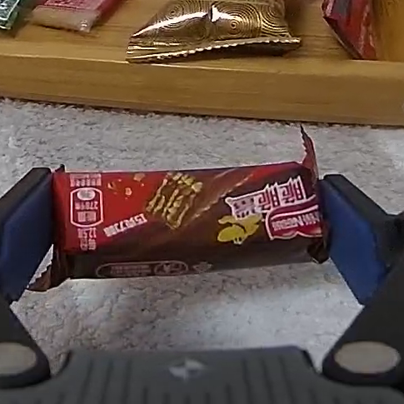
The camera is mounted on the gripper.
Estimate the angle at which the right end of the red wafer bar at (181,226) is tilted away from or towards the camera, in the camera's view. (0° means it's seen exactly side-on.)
8 degrees away
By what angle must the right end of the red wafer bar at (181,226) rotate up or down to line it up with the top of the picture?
turn it 4 degrees down
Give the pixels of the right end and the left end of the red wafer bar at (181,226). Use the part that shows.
(323,212) and (39,232)
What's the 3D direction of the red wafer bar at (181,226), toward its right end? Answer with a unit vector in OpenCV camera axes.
(0.98, -0.07, 0.16)
